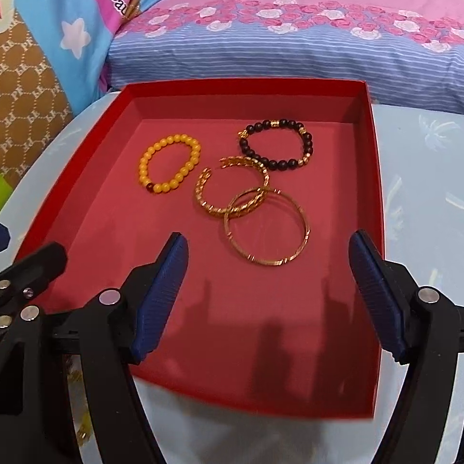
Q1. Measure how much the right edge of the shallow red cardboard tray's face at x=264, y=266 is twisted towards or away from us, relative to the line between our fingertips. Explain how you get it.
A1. Normal (right, down, forward): [-0.21, -0.47, -0.86]
Line between the fingertips: [0.99, 0.02, -0.12]
Result: Towards us by 6 degrees.

